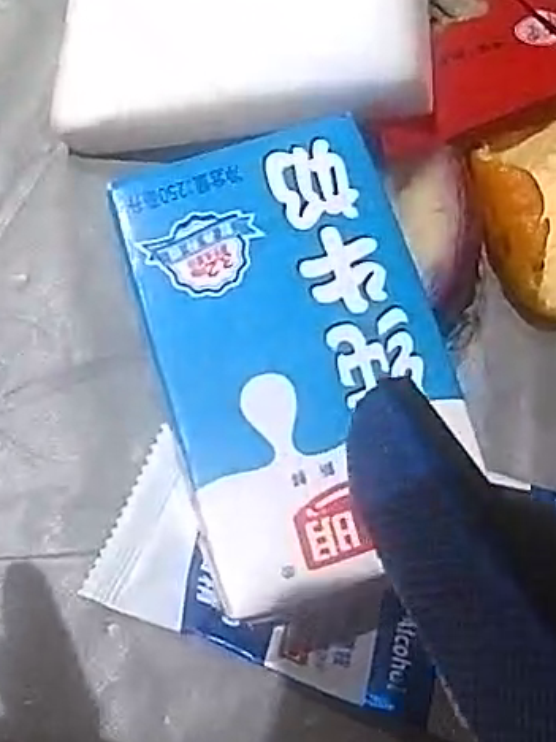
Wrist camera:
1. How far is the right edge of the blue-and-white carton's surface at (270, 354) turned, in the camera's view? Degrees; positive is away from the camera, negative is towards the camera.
4
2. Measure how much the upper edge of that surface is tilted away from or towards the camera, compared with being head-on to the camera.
away from the camera by 15 degrees
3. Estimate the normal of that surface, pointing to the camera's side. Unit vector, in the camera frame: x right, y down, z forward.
x=0.08, y=-0.23, z=-0.97
